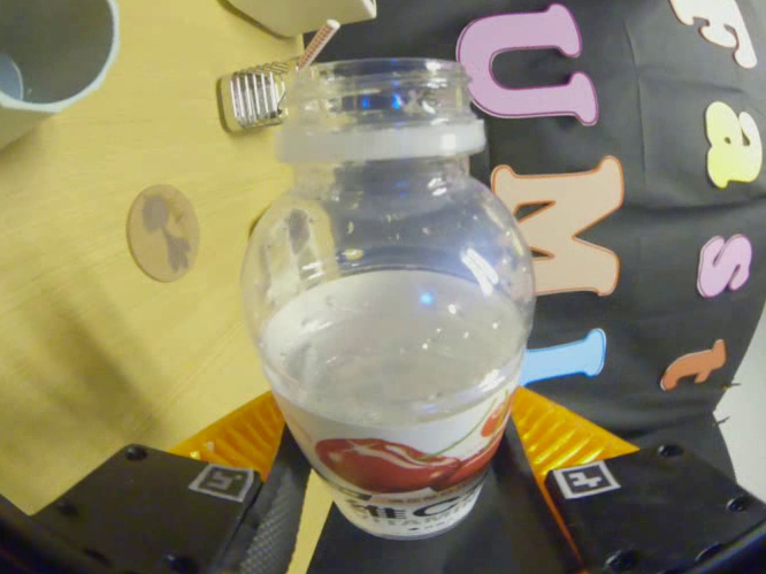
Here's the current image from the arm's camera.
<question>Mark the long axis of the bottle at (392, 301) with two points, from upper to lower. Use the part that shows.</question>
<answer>(389, 59) and (402, 538)</answer>
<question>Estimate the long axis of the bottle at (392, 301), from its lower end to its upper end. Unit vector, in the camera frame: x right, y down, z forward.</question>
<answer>(-0.02, -0.98, -0.20)</answer>
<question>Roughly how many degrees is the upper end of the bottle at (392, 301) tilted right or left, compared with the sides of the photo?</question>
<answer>2° left</answer>
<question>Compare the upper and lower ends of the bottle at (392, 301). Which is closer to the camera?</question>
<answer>the upper end</answer>
